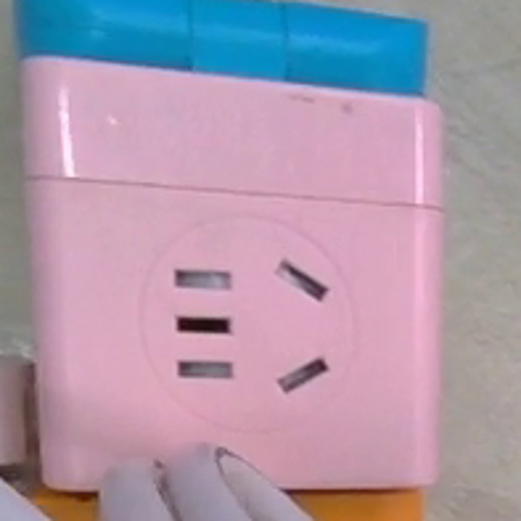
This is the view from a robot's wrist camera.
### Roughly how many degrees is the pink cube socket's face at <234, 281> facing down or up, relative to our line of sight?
up by 6°

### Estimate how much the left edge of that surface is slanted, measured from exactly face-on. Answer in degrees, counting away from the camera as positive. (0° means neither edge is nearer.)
-3

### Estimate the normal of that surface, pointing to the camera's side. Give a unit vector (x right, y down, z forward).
(0.08, -0.11, -0.99)

